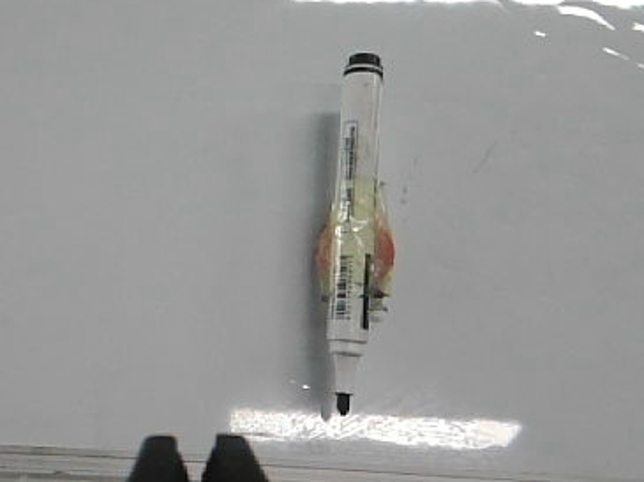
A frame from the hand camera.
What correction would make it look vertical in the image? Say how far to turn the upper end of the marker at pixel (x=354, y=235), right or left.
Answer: turn it left by 3 degrees
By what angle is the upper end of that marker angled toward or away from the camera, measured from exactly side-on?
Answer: away from the camera by 12 degrees
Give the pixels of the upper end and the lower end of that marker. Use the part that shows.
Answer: (x=364, y=53) and (x=345, y=414)
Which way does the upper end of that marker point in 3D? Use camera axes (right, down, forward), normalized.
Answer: x=0.05, y=-0.98, z=0.19
